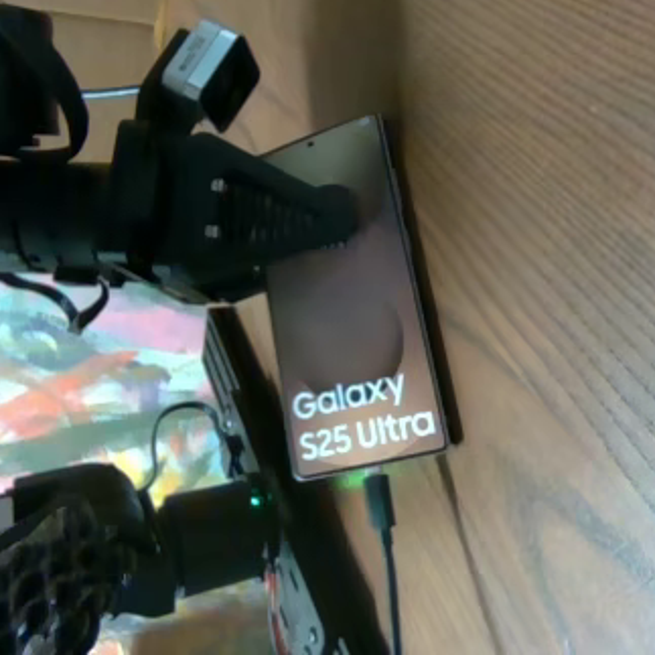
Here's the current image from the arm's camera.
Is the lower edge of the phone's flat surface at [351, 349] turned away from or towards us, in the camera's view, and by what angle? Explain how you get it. Normal (right, down, forward): [-0.47, -0.05, -0.88]
Result: 1 degree towards us
